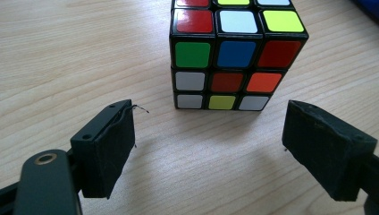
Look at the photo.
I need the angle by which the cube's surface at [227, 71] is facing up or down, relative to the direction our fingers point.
36 degrees down
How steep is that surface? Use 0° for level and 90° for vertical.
85 degrees
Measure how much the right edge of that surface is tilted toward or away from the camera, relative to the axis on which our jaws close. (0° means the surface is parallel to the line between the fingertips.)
1 degree toward the camera
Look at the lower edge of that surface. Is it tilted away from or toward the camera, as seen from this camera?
Away from the camera
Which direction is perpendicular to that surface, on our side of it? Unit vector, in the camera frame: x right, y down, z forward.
[-0.02, 0.80, -0.60]
